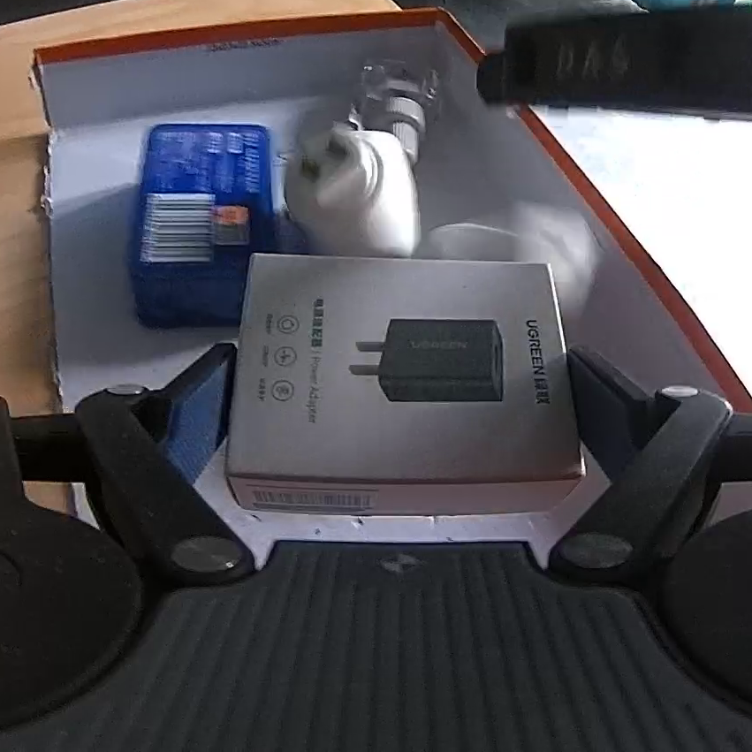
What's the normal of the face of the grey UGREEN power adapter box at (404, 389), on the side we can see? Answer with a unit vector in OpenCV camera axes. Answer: [0.02, -0.50, -0.86]
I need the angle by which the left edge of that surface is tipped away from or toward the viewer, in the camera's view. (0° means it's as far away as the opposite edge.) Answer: toward the viewer by 4 deg
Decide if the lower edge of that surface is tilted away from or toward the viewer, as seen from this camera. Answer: toward the viewer
